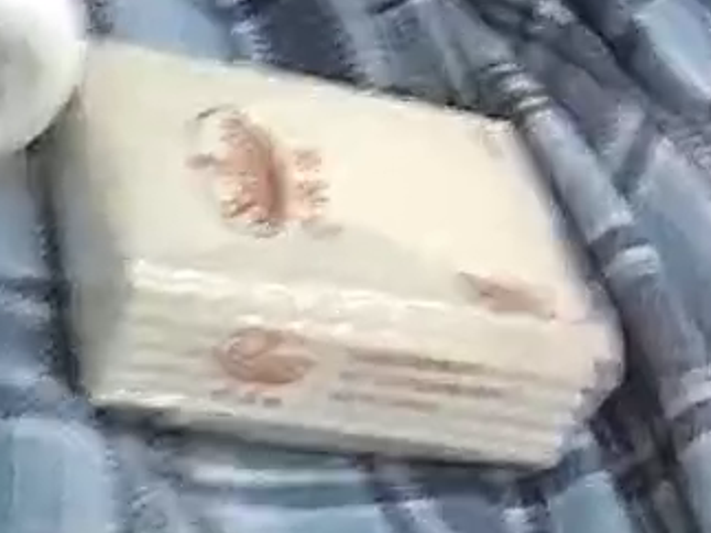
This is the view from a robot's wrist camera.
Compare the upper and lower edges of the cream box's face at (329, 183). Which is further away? The upper edge.
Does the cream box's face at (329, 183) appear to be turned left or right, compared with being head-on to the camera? Right.
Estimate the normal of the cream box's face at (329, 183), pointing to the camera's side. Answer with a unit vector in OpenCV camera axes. [0.41, -0.70, -0.59]
